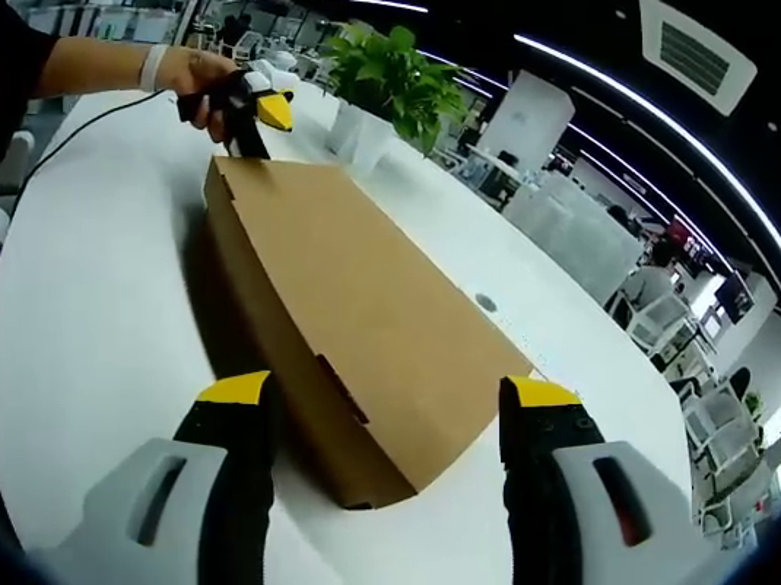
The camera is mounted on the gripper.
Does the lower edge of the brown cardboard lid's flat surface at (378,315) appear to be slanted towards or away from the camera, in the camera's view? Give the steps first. Normal (right, down, forward): (0.46, -0.68, -0.57)
Result: Towards.
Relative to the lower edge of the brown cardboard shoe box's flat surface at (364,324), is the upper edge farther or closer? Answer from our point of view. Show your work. Normal (right, down, forward): (0.46, -0.69, -0.56)
Result: Farther.
